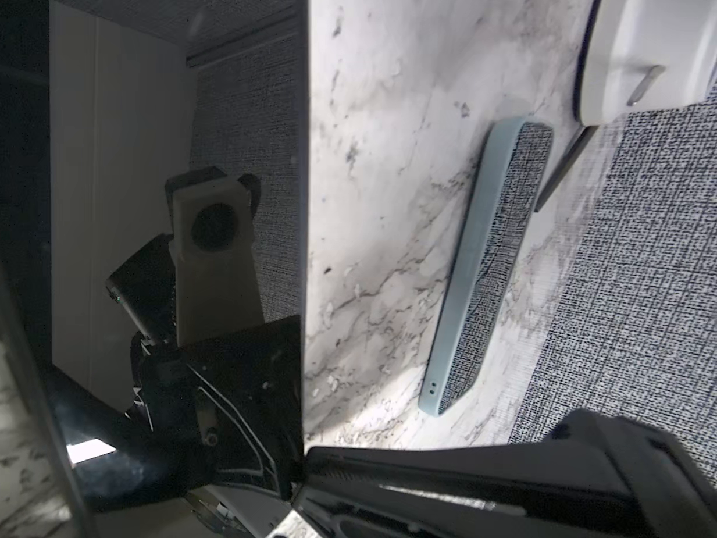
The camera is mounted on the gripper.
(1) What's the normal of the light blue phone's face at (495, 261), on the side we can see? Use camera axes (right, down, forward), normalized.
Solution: [0.86, 0.21, -0.47]
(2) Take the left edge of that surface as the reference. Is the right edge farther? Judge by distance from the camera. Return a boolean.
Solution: true
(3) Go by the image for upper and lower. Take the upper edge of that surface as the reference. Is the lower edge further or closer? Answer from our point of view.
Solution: further
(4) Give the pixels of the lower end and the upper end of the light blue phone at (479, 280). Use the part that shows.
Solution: (438, 417) and (528, 116)
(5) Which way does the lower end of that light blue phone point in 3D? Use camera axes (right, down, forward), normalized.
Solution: [-0.15, 0.97, 0.18]
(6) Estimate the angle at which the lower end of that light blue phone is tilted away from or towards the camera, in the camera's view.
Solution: away from the camera by 10 degrees
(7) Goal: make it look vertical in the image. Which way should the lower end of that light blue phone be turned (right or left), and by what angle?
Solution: turn it right by 17 degrees
